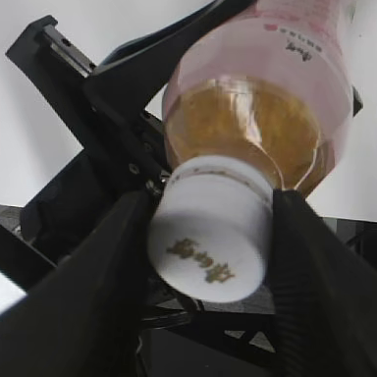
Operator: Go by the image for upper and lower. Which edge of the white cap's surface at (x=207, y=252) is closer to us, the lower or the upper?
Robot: Upper.
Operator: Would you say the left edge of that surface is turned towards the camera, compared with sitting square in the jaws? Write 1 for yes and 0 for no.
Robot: 0
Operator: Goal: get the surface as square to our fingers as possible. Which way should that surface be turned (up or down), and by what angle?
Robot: Turn it 4 deg down.
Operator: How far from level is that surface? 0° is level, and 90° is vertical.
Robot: 15 deg.
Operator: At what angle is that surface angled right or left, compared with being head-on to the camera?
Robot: 16 deg left.
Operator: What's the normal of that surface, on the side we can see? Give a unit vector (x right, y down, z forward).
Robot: x=-0.26, y=0.46, z=-0.85
